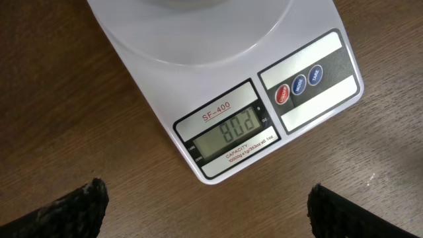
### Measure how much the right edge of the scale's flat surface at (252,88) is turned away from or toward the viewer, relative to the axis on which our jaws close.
away by 6°

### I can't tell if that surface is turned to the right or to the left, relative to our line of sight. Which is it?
right

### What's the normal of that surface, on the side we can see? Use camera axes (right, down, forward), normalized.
x=0.10, y=0.21, z=-0.97

